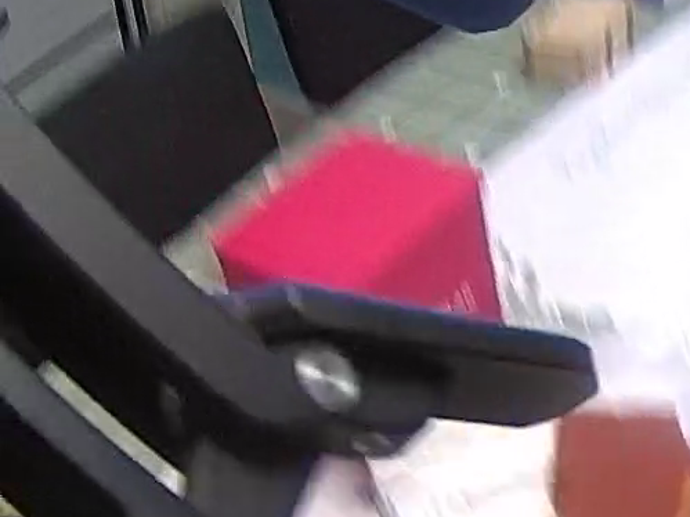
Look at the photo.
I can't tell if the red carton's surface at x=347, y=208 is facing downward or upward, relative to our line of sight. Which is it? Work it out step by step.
Normal (right, down, forward): [-0.26, -0.79, -0.55]
Result: Up
